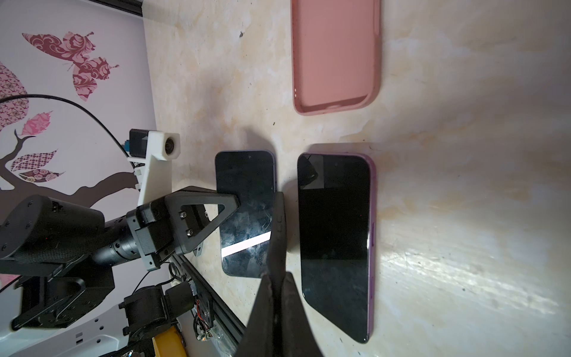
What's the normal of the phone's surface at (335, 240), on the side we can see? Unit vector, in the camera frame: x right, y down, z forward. [-0.73, 0.17, -0.66]
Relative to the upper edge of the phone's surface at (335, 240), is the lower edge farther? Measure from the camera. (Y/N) Y
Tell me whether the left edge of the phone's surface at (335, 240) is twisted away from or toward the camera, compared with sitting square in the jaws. away from the camera
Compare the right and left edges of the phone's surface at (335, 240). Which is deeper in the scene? the left edge
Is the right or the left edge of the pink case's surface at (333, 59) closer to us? the right edge
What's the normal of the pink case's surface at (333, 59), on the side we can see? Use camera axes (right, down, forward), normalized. [-0.73, 0.16, -0.67]
